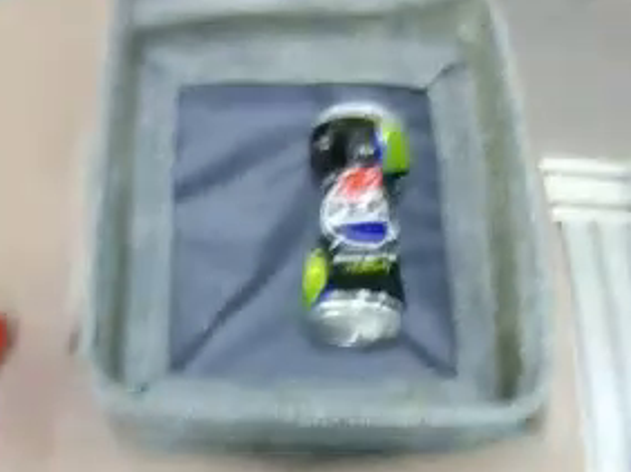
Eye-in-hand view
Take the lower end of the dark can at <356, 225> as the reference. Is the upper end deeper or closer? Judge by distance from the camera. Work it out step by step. Ends: upper <357, 103>; lower <353, 347>
Axis, lower to upper (right, down, forward): [0.04, -0.86, 0.50]
Result: Deeper.
